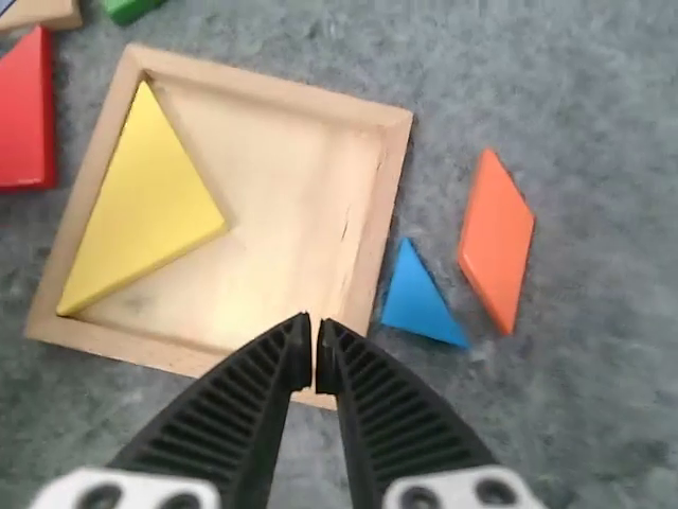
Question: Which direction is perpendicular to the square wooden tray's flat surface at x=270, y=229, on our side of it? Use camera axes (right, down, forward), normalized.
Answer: [0.03, -0.18, -0.98]

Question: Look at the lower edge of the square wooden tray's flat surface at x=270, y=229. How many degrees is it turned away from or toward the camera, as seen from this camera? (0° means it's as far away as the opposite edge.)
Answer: Toward by 13 degrees.

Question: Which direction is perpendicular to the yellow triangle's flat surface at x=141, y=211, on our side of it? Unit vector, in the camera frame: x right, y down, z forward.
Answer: [0.02, -0.19, -0.98]

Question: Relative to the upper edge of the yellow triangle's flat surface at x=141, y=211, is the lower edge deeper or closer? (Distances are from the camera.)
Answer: Closer.

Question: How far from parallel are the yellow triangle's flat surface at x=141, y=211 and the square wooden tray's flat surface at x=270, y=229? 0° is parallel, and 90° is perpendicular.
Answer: 1 degree.

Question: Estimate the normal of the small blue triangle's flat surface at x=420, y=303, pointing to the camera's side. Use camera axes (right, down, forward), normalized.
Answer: [0.00, -0.16, -0.99]

